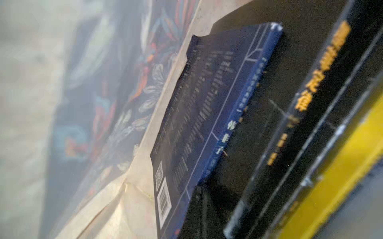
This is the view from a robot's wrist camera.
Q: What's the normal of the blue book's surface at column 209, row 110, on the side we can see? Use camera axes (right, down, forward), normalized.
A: [-0.82, -0.28, -0.51]
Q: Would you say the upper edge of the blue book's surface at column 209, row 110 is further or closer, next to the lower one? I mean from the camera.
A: Further.
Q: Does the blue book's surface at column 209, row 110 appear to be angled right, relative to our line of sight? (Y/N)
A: N
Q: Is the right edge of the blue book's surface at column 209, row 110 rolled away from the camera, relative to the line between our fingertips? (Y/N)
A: N
